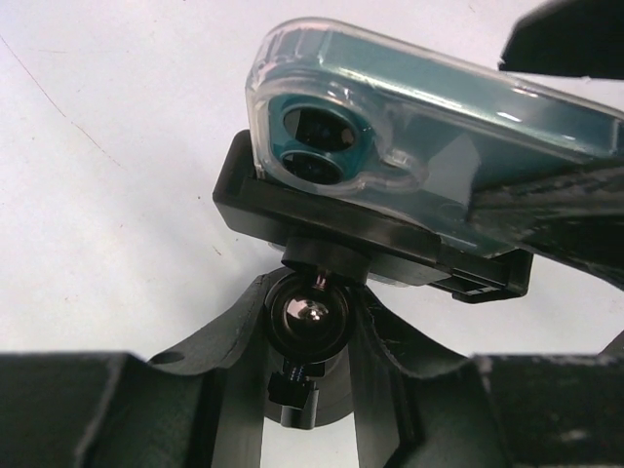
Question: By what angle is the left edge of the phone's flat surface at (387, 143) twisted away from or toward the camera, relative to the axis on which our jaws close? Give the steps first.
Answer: Normal (right, down, forward): (-0.25, 0.90, -0.36)
Line between the fingertips: (1.00, -0.01, 0.01)
Result: Away by 15 deg.

